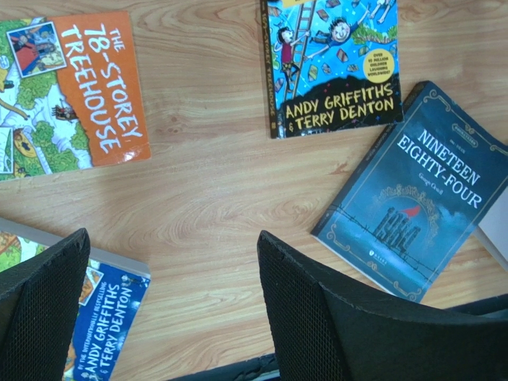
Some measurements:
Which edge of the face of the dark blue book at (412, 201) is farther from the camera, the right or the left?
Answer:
The right edge
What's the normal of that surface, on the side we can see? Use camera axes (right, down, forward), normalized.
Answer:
[0.31, 0.06, -0.95]
